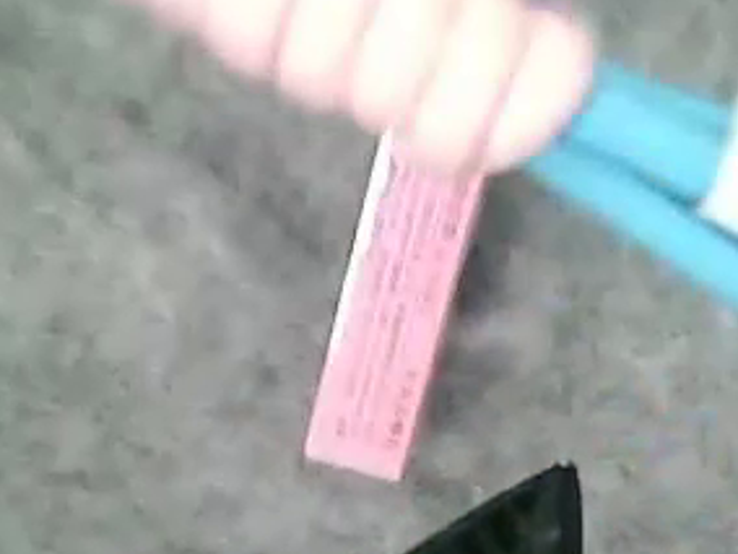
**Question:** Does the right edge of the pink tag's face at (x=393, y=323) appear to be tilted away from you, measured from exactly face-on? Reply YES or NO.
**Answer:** NO

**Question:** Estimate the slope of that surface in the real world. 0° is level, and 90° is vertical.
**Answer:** 2 degrees

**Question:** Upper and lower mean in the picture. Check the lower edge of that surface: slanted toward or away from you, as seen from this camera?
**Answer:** Away

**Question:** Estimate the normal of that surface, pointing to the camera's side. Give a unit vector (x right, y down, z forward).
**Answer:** [-0.19, 0.28, -0.94]

